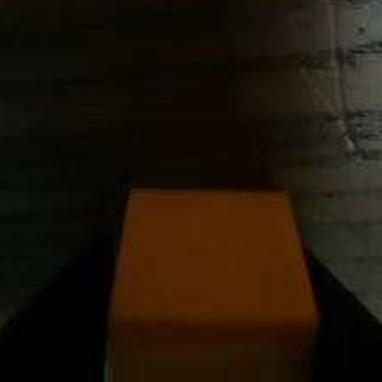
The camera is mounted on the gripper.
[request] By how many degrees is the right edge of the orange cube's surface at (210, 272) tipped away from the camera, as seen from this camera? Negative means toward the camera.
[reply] 5
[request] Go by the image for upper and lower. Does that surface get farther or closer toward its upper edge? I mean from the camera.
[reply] farther
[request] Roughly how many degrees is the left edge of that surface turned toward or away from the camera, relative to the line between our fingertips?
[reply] toward by 1 degree
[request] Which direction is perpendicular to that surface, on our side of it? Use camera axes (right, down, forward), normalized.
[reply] [0.04, -0.75, -0.66]
